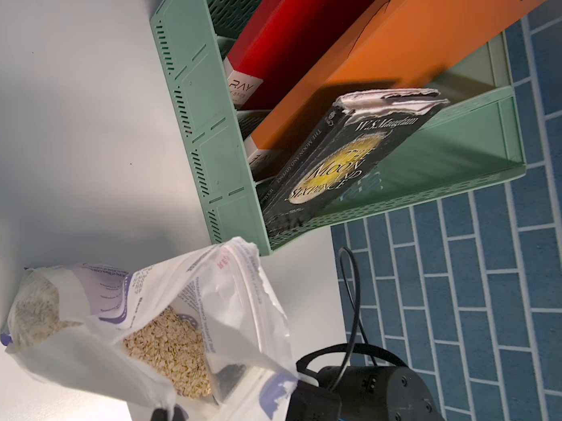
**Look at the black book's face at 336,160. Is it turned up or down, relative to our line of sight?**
Down.

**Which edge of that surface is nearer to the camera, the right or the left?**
The left edge.

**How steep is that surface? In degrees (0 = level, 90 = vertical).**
65°.

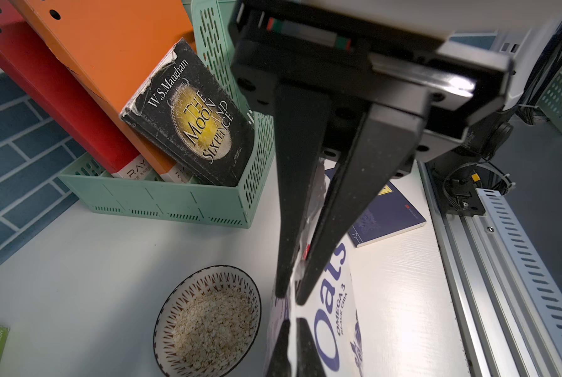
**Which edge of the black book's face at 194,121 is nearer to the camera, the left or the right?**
The left edge.

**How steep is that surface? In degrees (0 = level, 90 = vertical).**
64°.

